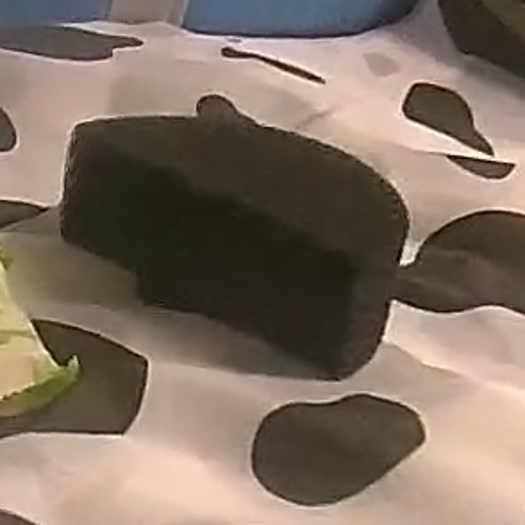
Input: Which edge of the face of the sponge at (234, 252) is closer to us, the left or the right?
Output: the right edge
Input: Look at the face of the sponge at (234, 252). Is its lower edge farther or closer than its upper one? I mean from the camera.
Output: farther
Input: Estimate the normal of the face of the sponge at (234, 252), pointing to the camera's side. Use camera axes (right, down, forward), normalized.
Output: (-0.64, 0.28, -0.71)
